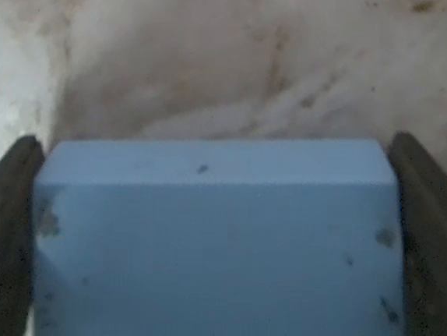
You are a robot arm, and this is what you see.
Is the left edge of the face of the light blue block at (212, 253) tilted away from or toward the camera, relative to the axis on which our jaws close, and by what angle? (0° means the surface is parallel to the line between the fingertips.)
1° toward
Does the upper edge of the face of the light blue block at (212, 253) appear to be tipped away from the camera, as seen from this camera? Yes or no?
no
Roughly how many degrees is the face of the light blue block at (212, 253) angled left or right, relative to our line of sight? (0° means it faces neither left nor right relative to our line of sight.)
1° right
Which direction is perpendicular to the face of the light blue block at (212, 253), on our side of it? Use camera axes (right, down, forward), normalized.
x=0.03, y=0.43, z=-0.90
